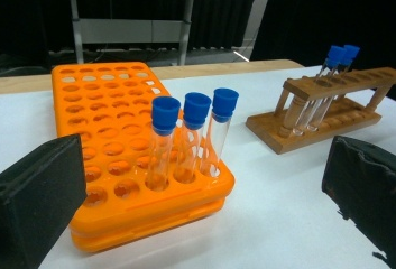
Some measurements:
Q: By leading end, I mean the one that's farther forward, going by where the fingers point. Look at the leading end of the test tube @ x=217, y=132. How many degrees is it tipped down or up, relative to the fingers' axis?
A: down by 71°
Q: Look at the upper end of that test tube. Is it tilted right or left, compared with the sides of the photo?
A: right
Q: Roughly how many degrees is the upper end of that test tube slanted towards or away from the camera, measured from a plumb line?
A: towards by 1°
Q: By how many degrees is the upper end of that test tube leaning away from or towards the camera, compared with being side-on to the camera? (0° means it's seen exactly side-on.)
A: towards by 37°
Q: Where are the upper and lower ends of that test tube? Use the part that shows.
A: x=227, y=88 and x=206, y=175
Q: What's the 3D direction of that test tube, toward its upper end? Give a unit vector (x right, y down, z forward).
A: [0.15, -0.79, -0.60]
